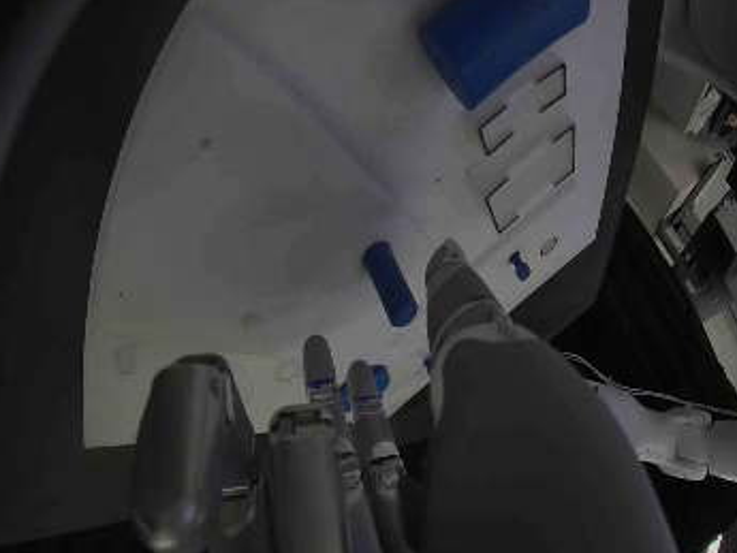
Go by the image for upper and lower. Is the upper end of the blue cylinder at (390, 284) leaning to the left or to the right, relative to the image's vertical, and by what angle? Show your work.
Ends: upper (372, 246); lower (409, 322)
Result: Left by 26 degrees
